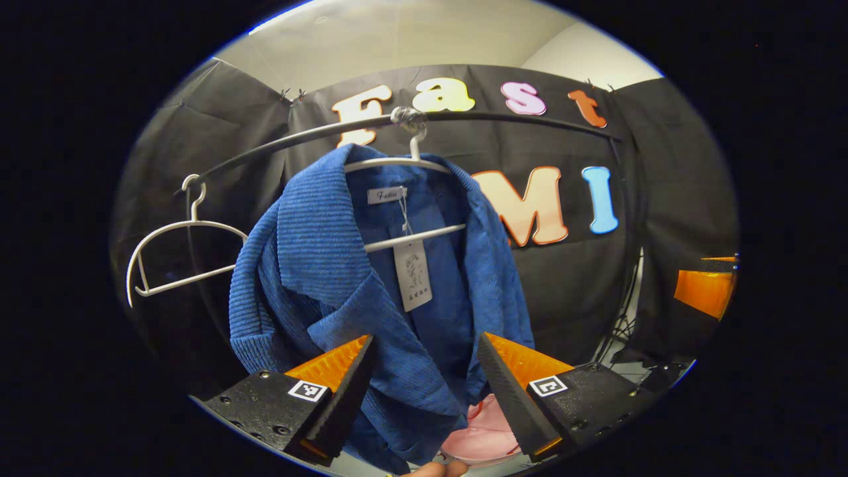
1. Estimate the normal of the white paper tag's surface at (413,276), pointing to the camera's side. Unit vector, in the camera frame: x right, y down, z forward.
(0.71, -0.05, -0.70)
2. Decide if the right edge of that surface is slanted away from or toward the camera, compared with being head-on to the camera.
Away from the camera
